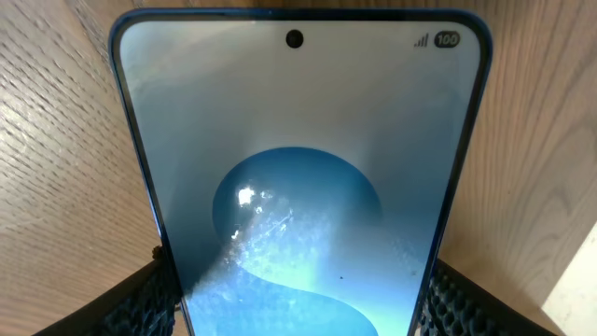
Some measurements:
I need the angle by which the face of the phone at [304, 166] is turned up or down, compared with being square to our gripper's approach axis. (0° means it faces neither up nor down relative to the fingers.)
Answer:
Down by 1 degree
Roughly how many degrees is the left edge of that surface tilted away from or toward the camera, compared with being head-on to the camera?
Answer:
Away by 3 degrees
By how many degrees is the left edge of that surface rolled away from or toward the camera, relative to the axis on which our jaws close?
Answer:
Away by 3 degrees
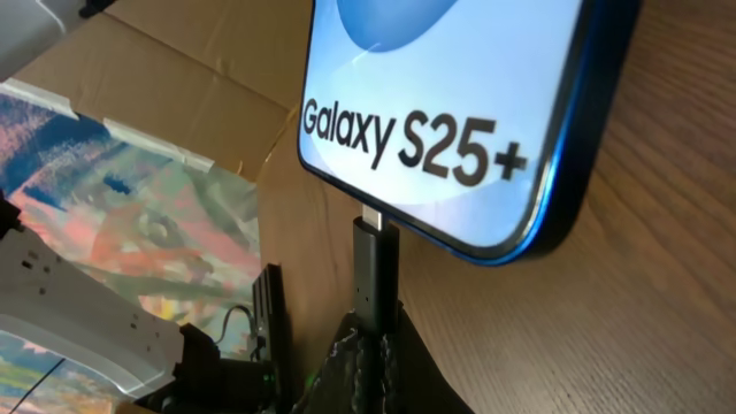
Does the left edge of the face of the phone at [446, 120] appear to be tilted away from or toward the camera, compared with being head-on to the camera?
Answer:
Away
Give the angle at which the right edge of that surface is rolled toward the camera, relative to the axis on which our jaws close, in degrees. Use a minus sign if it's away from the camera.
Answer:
51
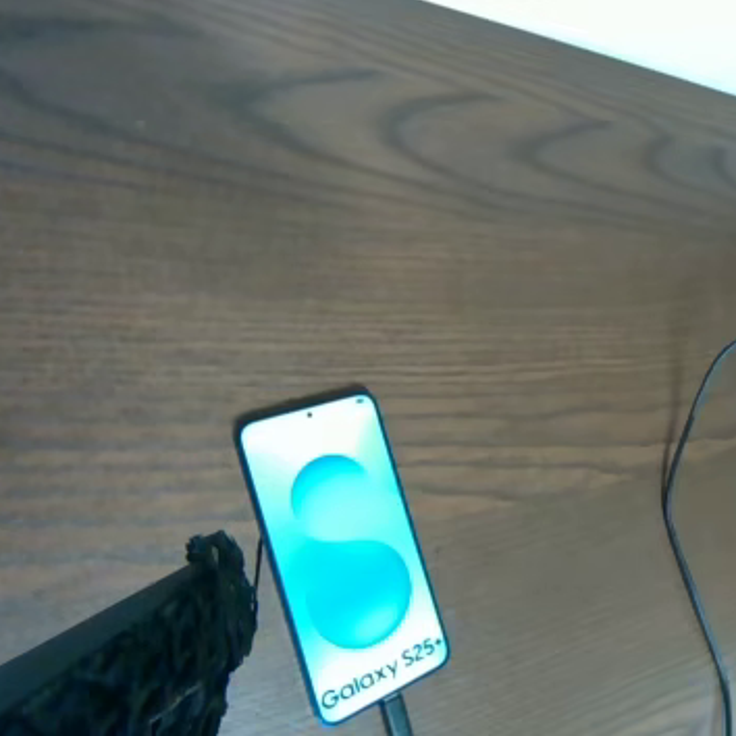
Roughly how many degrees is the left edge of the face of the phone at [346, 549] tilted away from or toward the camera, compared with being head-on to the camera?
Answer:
Toward by 18 degrees
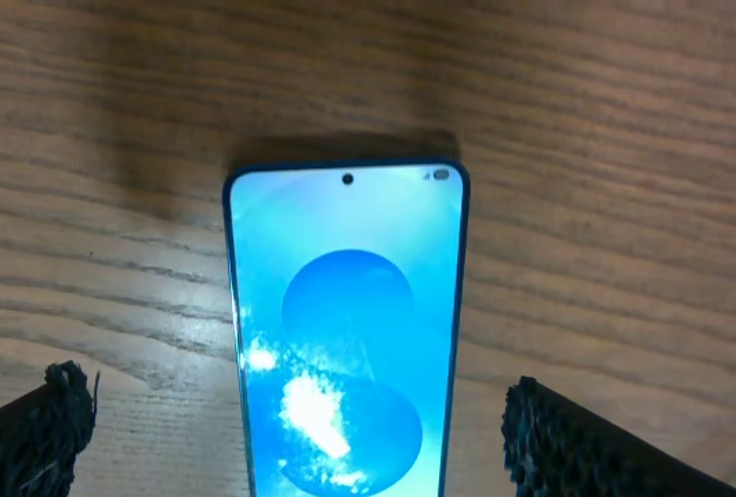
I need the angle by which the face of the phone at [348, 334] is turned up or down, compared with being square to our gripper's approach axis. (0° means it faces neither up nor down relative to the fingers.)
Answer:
Up by 8 degrees
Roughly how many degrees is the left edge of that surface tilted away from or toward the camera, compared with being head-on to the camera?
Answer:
Toward by 9 degrees
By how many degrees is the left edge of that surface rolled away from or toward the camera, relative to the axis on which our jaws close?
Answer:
Toward by 2 degrees
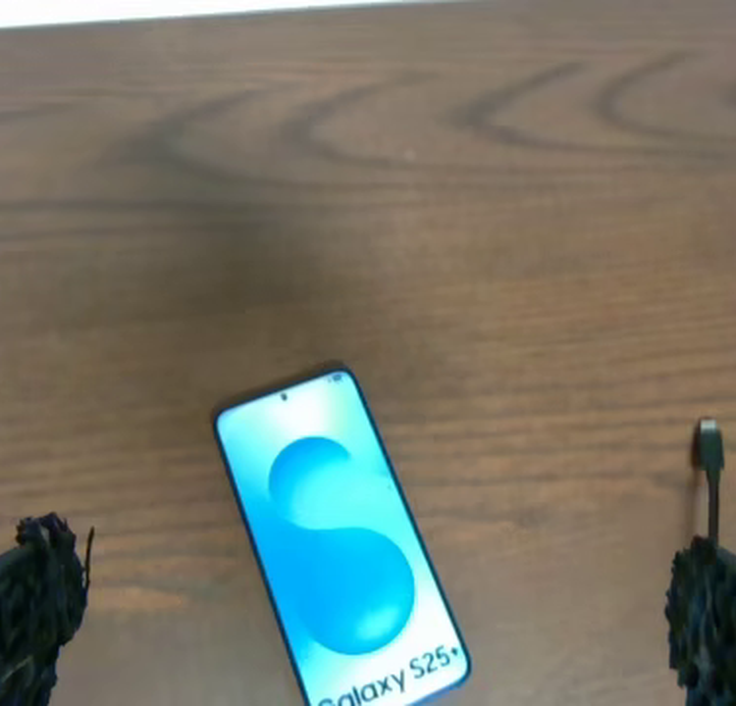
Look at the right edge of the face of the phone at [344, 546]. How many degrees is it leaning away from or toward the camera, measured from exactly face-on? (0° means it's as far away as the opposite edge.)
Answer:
Away by 3 degrees
